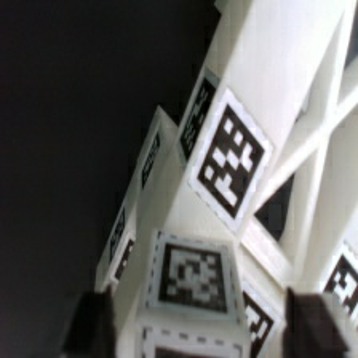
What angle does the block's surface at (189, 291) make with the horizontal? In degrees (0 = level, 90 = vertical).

89°

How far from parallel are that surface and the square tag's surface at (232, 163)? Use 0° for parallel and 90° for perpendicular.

90°

